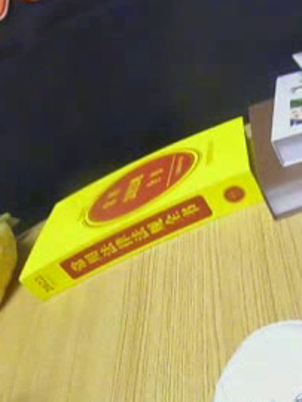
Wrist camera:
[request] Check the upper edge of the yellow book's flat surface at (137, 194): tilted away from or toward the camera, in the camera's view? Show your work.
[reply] Normal (right, down, forward): (-0.50, -0.77, -0.38)
Result: Away
